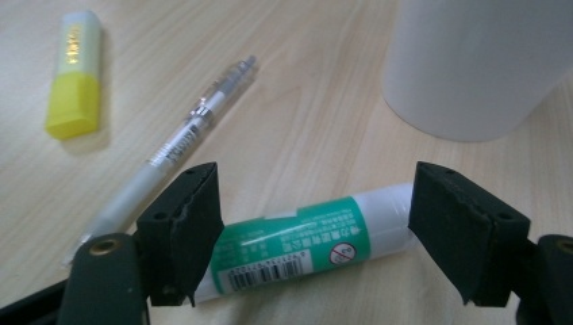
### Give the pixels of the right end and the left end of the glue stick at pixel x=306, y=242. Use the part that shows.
x=422, y=210 and x=190, y=274

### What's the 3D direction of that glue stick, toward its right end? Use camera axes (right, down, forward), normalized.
[0.97, -0.23, 0.13]

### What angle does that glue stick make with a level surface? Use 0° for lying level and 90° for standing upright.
1 deg

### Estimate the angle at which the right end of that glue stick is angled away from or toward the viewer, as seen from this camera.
Away from the viewer by 8 deg

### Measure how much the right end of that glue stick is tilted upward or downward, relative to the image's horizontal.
Upward by 15 deg

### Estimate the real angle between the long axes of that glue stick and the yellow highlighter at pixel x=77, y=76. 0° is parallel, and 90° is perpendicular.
86 deg

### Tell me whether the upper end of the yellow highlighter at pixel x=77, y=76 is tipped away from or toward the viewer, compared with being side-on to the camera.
Away from the viewer

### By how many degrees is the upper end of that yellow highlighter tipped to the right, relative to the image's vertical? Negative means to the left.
4

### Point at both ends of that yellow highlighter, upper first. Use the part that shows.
x=81, y=8 and x=72, y=140

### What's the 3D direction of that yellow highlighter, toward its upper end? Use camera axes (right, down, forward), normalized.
[-0.33, -0.79, 0.52]

